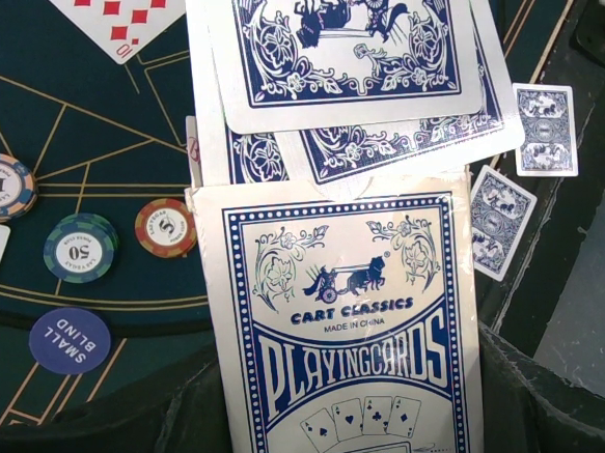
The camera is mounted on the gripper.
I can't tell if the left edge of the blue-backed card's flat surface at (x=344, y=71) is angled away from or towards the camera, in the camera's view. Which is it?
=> Towards.
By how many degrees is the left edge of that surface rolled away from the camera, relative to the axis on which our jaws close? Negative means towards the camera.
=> -18
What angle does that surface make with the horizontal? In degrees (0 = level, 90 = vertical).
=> 4°.
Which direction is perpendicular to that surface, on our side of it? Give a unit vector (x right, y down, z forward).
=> (0.13, -0.02, -0.99)
